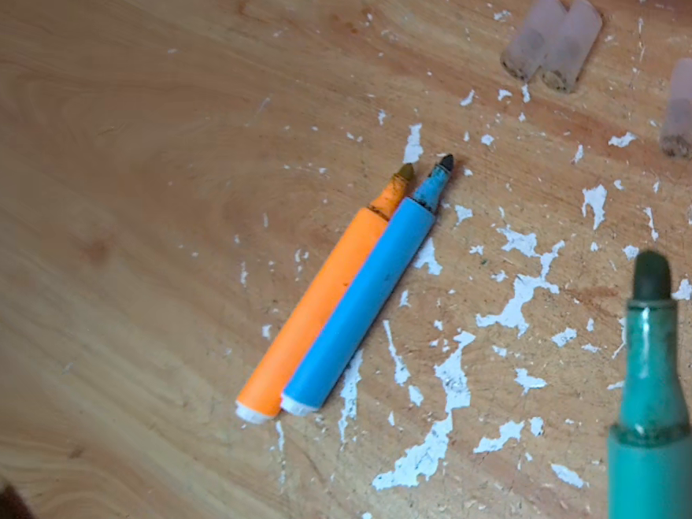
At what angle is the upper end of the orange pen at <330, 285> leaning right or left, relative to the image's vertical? 33 degrees right
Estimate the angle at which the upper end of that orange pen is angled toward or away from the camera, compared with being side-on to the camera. 3 degrees toward the camera
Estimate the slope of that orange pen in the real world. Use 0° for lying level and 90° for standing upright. 1 degree
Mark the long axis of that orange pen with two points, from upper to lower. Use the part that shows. <409, 163> and <242, 419>
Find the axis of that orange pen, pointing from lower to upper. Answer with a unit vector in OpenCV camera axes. x=0.53, y=-0.84, z=-0.01
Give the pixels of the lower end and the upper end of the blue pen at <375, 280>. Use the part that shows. <294, 414> and <451, 156>
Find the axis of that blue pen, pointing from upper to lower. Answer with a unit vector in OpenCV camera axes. x=-0.52, y=0.86, z=0.03
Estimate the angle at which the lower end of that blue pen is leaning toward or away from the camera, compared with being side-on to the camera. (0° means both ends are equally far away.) 2 degrees away from the camera
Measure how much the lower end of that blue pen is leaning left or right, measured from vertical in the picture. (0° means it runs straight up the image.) 31 degrees left
